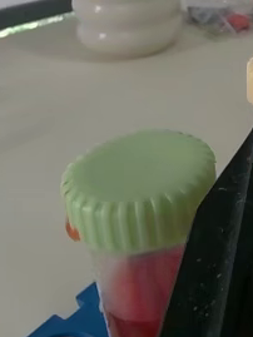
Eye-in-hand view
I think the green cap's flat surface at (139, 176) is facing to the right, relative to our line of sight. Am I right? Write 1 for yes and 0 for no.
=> 0
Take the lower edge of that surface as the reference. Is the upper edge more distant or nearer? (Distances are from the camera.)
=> More distant
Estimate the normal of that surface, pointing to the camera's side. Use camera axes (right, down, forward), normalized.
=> x=-0.13, y=-0.80, z=-0.59
